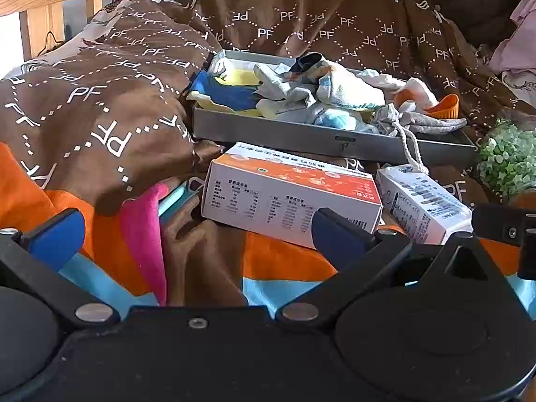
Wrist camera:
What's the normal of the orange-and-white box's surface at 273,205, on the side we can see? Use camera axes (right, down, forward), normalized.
x=-0.18, y=0.35, z=-0.92
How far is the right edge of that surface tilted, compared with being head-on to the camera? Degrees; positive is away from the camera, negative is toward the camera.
-10
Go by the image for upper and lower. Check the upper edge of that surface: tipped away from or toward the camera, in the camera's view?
Toward
